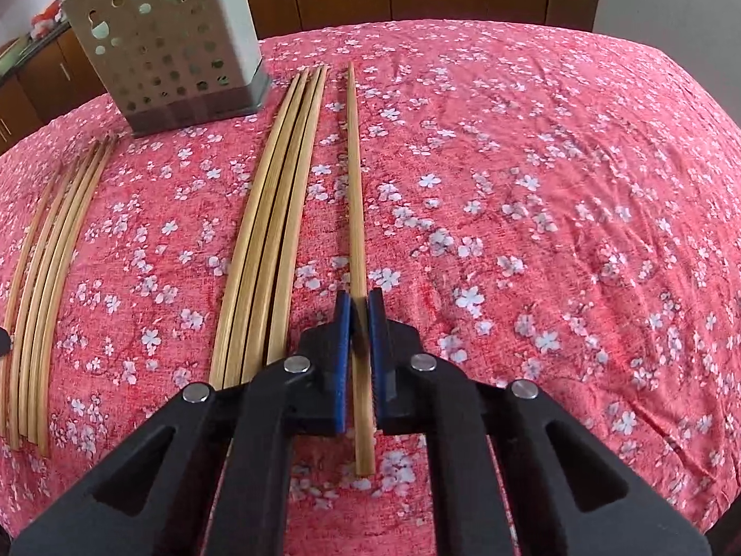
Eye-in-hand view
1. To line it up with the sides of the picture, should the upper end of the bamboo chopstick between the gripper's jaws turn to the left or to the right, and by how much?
turn it right by 2 degrees
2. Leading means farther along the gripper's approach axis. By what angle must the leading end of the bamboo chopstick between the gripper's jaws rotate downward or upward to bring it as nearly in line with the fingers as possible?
turn it down by 38 degrees
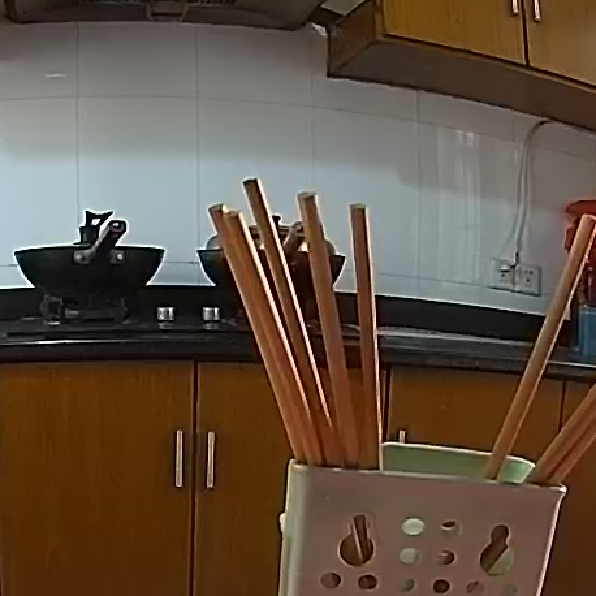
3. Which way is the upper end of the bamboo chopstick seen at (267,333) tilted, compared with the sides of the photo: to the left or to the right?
left
